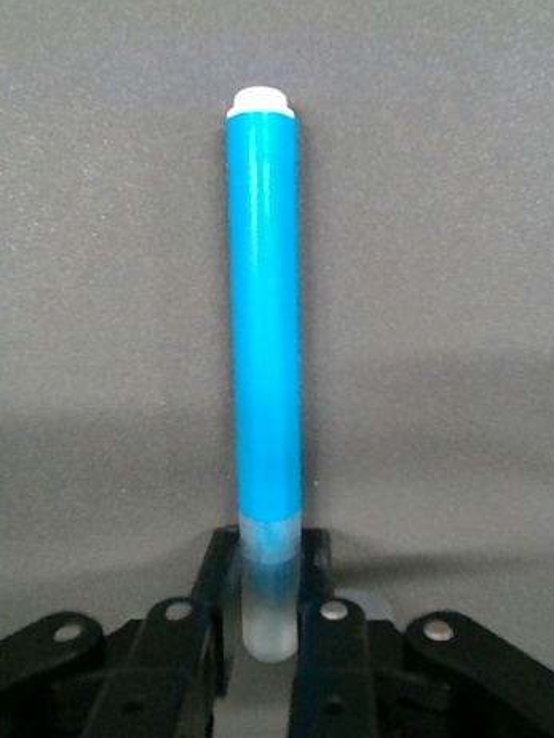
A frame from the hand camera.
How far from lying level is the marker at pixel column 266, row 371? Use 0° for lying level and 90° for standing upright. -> 5°
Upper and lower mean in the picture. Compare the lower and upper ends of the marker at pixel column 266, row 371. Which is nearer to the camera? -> the upper end
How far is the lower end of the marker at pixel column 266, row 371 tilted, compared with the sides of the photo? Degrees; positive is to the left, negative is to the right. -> -2
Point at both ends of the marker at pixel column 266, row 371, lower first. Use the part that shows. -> column 275, row 660 and column 259, row 87
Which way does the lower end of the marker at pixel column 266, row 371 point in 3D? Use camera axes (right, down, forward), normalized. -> x=0.02, y=0.97, z=0.22
